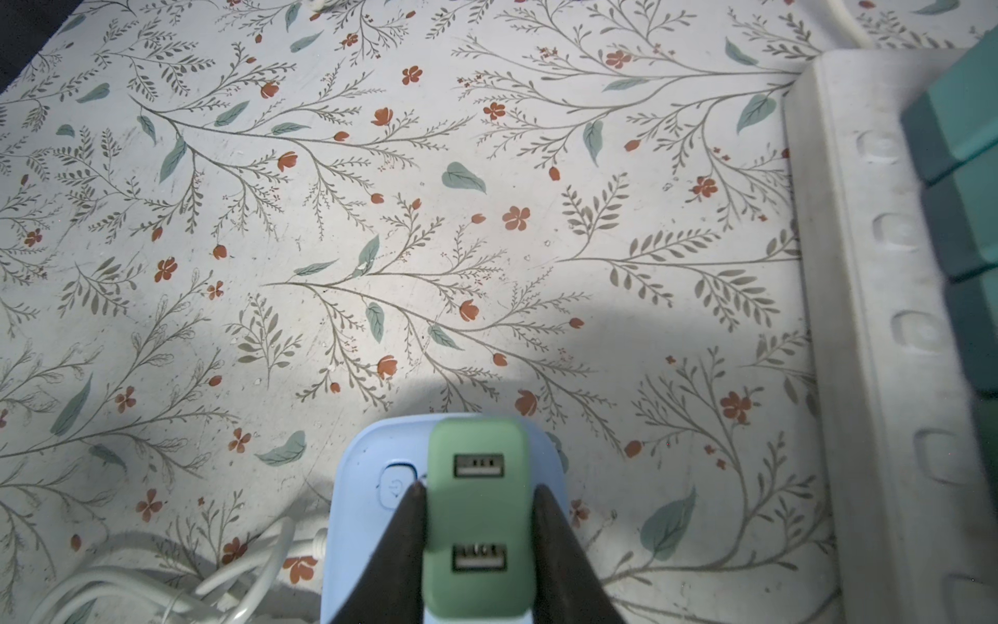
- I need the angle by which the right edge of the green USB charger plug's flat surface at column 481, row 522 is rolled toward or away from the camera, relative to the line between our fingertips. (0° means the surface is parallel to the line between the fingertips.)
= 0°.
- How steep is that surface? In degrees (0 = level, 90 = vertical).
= 9°.
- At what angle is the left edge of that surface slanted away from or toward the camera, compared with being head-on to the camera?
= Toward by 1°.
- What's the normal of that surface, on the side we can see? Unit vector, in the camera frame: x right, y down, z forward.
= (0.06, -0.37, -0.93)
